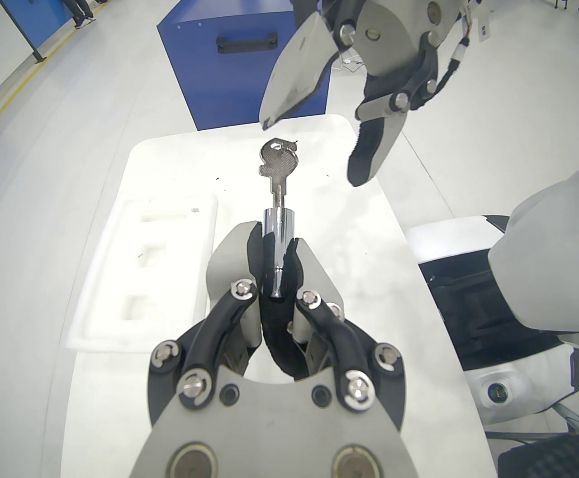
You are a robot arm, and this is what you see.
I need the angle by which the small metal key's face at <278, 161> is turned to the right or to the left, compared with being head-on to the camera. 0°
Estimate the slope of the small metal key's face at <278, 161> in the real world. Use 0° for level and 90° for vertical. 26°
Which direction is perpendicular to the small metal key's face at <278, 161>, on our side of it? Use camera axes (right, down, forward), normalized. [0.04, -0.06, -1.00]
